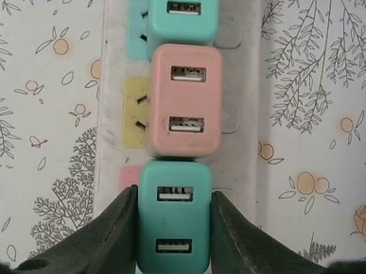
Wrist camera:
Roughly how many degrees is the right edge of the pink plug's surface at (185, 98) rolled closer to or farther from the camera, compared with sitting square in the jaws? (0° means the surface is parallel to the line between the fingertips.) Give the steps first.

Normal (right, down, forward): (0.10, -0.05, -0.99)
Line between the fingertips: (1.00, 0.00, 0.01)
Result: Farther by 6°

